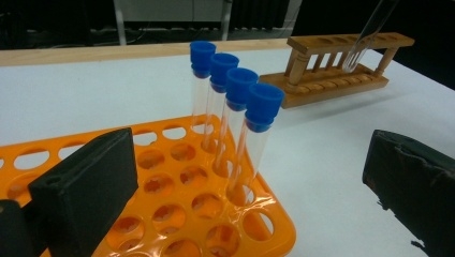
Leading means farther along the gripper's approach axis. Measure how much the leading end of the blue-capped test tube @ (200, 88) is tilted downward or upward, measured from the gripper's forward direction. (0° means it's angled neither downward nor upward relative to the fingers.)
63 degrees down
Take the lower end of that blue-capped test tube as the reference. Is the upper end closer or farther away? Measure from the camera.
Closer
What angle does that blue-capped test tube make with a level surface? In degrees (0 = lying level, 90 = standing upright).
86 degrees
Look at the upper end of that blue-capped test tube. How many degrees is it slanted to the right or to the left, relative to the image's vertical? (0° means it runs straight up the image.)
2 degrees right
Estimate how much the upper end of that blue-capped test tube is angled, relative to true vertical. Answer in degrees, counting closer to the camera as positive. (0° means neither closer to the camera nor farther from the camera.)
4
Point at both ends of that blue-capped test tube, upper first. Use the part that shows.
(202, 40) and (198, 133)
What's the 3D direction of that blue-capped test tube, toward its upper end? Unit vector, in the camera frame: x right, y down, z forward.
[0.12, -0.71, -0.70]
